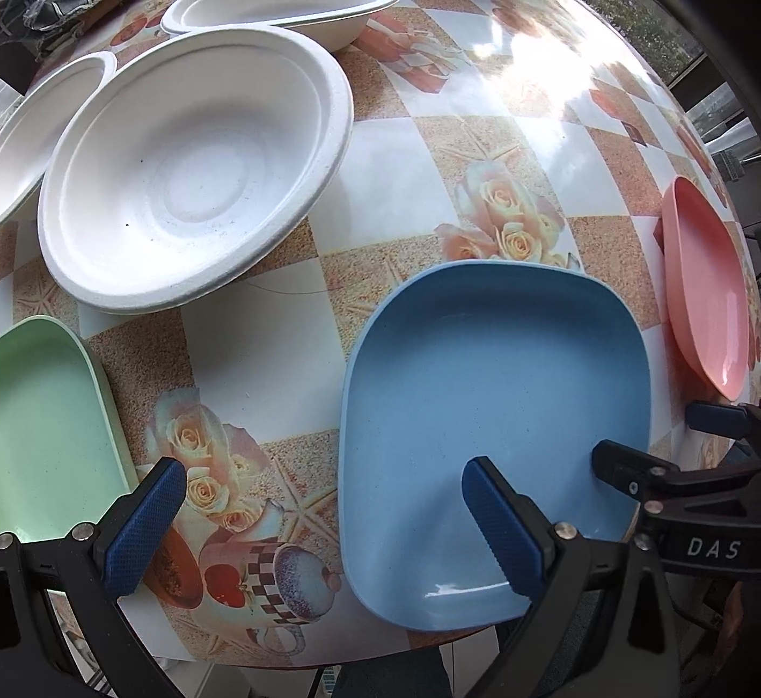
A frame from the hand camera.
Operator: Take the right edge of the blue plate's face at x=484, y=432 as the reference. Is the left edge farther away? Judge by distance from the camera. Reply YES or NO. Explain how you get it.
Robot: Normal (right, down, forward): (0.12, -0.07, -0.99)
Result: NO
